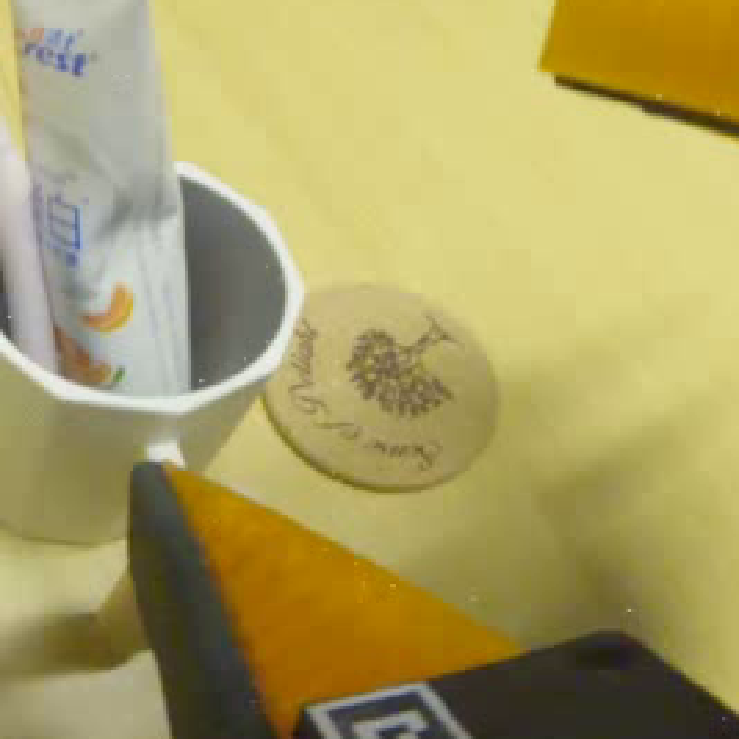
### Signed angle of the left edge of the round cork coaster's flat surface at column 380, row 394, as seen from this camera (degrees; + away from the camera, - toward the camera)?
-27

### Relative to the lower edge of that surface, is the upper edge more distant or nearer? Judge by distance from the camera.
more distant

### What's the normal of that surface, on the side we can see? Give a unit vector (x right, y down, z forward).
(0.40, -0.47, -0.79)

